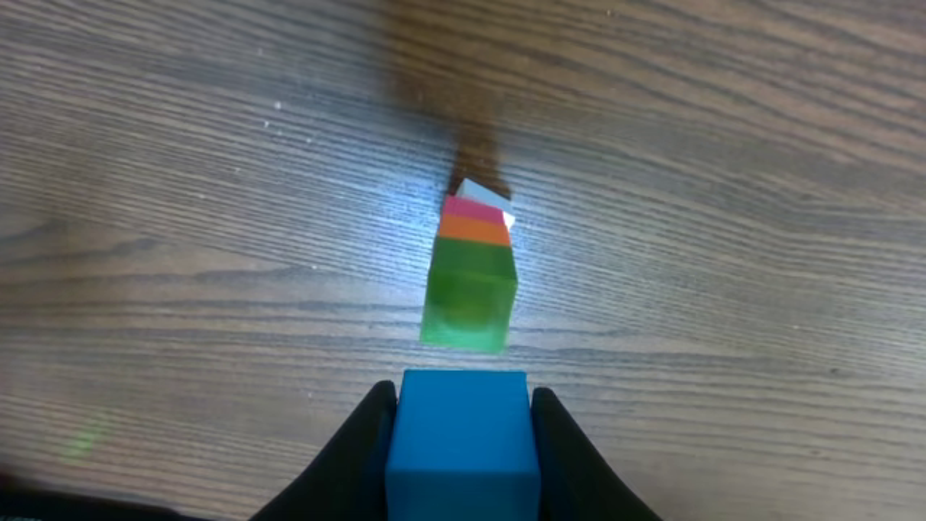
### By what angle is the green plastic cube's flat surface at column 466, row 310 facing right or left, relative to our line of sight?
left by 3°

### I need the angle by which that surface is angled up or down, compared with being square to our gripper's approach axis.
up by 11°

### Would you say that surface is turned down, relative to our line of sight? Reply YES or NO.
YES

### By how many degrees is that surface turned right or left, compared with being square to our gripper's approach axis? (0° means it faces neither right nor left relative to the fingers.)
left by 3°

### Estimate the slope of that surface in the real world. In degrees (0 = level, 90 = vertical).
6°

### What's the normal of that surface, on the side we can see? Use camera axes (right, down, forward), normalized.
[-0.06, 0.29, -0.96]

